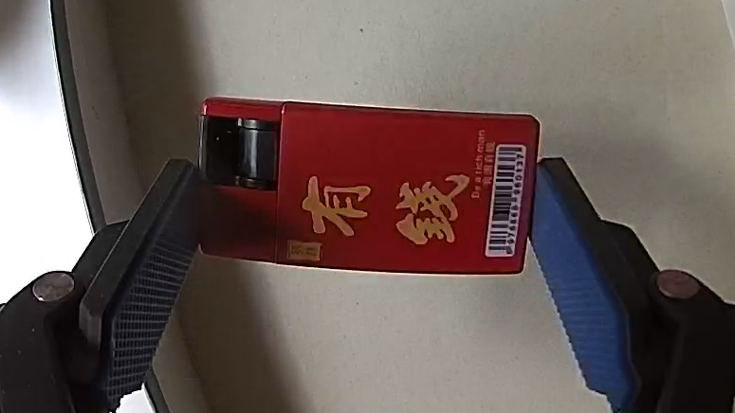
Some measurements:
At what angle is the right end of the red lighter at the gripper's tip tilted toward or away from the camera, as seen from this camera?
1 deg toward the camera
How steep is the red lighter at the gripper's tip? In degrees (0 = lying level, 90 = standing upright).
4 deg
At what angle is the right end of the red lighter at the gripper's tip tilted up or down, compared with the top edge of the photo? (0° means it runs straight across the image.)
5 deg down
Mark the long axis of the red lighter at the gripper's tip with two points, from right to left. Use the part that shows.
(536, 202) and (193, 174)
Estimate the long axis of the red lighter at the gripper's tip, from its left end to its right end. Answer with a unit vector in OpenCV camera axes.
x=1.00, y=0.08, z=0.00
